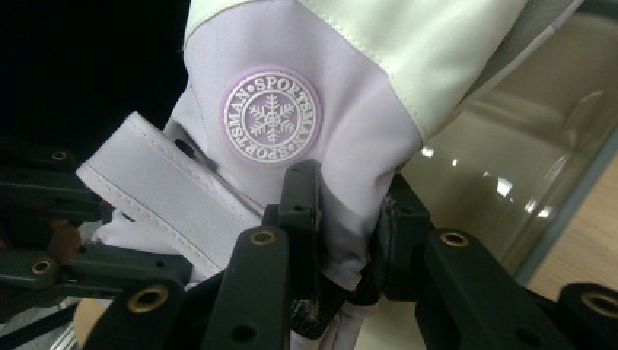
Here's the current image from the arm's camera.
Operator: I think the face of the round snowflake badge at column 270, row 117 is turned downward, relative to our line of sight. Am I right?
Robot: yep
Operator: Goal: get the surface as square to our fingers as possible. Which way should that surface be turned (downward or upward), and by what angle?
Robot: turn it 7° up
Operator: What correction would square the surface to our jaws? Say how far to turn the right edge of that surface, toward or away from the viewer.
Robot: turn it 6° away from the viewer
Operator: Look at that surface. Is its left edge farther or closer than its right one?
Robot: farther
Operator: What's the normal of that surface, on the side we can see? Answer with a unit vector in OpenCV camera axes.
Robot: [-0.10, 0.42, -0.90]
